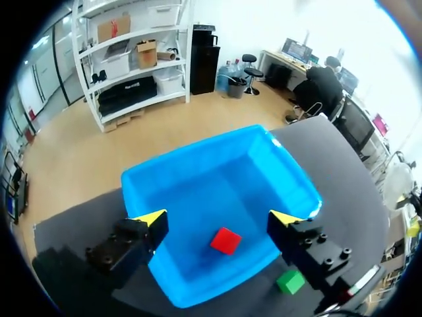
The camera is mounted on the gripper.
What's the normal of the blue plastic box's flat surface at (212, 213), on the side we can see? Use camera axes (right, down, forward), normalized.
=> (0.10, -0.57, -0.82)
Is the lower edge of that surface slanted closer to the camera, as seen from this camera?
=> Yes.
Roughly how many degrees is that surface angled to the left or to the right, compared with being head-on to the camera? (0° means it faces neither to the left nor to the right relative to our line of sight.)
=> 6° right.
